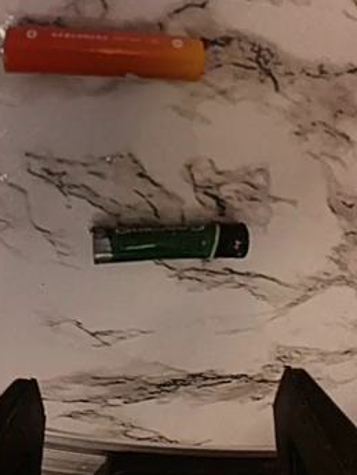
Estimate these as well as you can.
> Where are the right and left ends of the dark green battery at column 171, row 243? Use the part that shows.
column 249, row 241 and column 93, row 243
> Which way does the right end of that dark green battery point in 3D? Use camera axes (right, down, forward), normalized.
(0.99, -0.01, 0.13)
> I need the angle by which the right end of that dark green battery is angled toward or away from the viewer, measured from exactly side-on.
7° away
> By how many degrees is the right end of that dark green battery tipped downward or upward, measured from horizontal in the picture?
1° up
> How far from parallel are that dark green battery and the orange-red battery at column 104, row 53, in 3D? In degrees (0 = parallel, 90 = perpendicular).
5°
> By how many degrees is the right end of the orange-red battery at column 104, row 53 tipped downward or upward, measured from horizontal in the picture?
2° down
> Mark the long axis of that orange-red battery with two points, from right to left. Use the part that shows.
column 205, row 58 and column 3, row 51
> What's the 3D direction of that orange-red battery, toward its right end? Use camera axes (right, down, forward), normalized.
(0.98, -0.01, 0.22)
